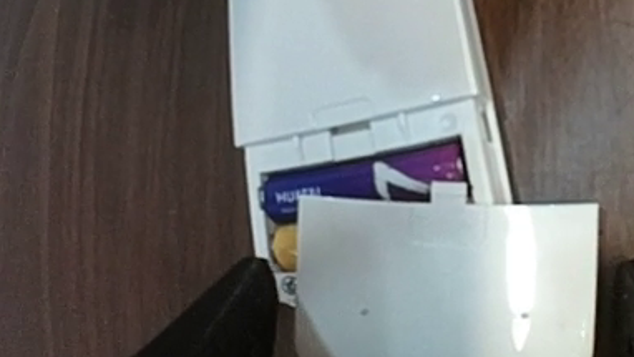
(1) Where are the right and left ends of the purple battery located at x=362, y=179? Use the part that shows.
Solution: x=464, y=163 and x=260, y=191
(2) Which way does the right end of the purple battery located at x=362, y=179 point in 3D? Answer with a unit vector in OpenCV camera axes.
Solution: x=0.88, y=-0.12, z=-0.46
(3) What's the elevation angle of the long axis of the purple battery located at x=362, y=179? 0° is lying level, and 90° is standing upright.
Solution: 0°
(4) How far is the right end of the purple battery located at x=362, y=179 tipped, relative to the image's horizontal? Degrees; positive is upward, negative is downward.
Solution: 8
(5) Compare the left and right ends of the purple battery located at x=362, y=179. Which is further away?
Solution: Left
